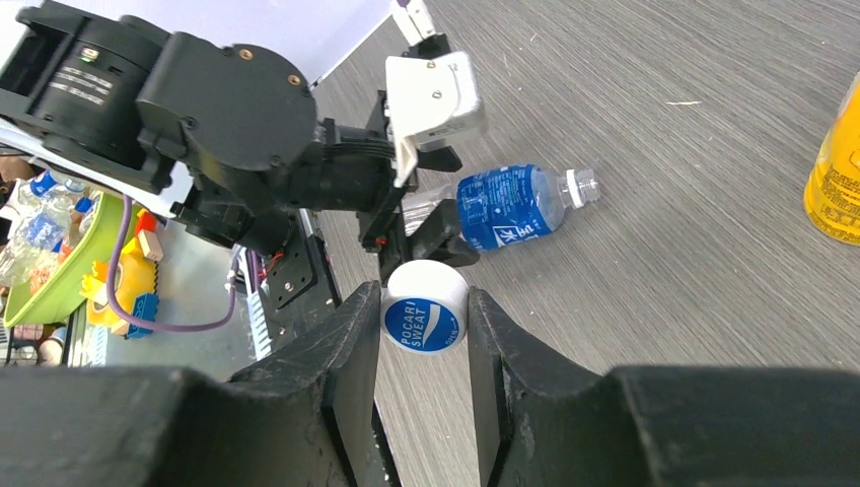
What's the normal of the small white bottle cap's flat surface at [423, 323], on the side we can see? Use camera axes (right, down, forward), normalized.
[-0.13, 0.36, -0.92]
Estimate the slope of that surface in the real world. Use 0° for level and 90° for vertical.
49 deg
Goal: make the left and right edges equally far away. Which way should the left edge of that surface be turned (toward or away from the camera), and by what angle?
turn it 9 deg toward the camera
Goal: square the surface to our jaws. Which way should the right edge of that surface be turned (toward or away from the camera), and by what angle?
turn it 7 deg away from the camera
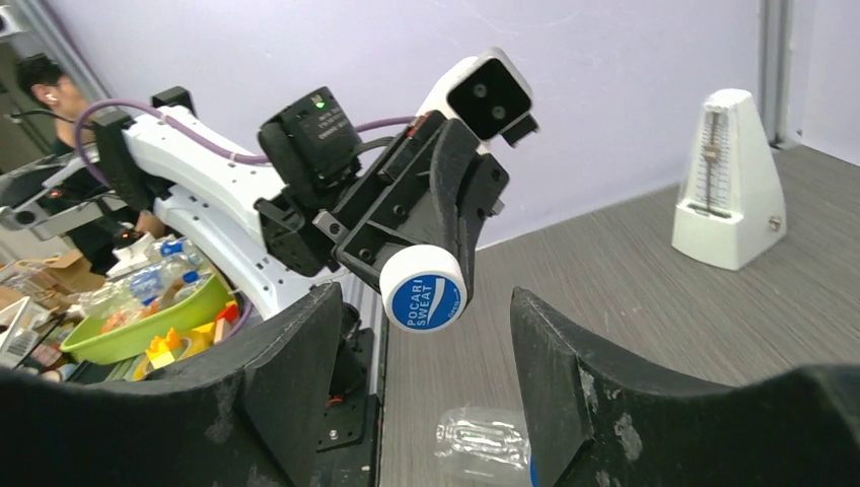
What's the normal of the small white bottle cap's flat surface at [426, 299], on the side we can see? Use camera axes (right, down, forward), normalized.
[0.17, 0.48, -0.86]
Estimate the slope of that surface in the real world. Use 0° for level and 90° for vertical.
88 deg
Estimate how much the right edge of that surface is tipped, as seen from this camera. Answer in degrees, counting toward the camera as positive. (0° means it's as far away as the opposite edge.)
-12
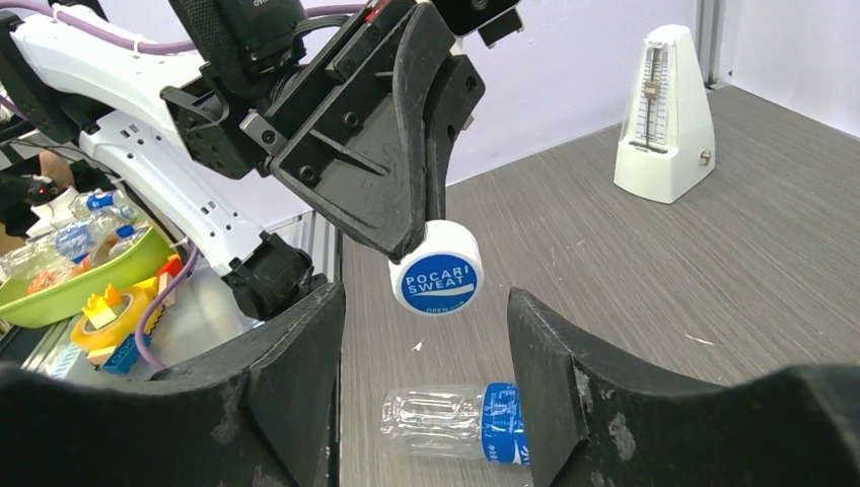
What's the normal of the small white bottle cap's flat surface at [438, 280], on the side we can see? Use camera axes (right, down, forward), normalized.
[0.07, 0.59, -0.81]
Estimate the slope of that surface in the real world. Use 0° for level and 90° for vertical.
88 deg
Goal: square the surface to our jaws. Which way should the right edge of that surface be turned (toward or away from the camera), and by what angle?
turn it 5 deg toward the camera
